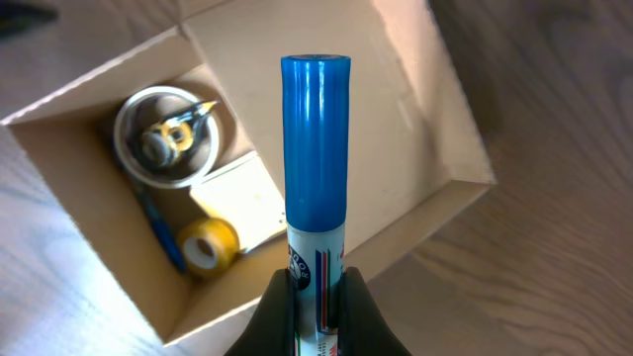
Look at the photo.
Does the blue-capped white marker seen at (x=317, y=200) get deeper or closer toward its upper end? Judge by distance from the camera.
Closer
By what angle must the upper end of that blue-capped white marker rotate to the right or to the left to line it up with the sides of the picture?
Turn it left by 1 degree
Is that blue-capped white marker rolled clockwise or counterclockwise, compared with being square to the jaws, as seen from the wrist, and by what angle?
CW by 1 degree
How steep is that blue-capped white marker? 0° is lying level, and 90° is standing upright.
6 degrees
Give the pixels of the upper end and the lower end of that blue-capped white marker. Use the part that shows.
(x=321, y=54) and (x=313, y=355)
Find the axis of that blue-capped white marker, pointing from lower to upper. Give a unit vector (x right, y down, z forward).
[0.02, -0.95, -0.31]
